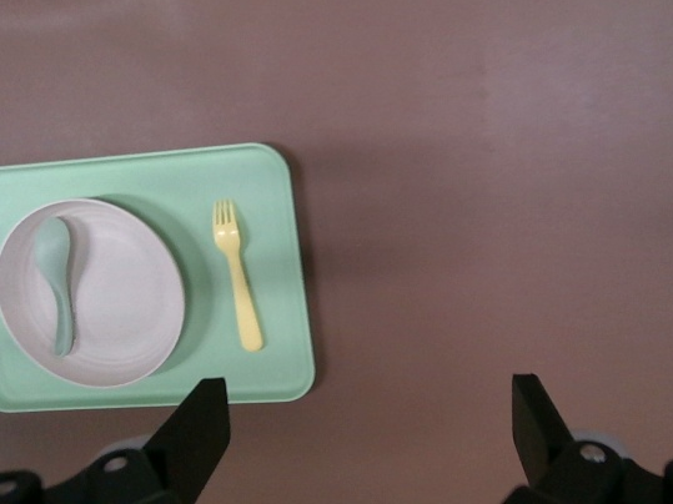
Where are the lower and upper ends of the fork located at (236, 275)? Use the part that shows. (254, 351) and (220, 200)
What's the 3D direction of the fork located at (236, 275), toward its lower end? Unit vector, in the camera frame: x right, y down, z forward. [0.18, 0.96, 0.23]
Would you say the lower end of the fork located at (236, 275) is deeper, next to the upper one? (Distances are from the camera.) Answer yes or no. Yes.
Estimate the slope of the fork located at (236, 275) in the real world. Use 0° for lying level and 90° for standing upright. 1°.
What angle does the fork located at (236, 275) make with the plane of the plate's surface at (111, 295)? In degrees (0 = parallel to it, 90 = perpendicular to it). 0°.
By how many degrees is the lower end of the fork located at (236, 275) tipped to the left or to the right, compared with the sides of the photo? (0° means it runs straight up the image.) Right by 13°.
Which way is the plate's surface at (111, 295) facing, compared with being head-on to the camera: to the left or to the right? Left.
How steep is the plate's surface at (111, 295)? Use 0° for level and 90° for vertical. 4°.
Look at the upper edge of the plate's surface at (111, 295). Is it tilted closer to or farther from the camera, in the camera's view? Closer.
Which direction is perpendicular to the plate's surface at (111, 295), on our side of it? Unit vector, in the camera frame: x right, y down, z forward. [-0.14, 0.26, -0.95]
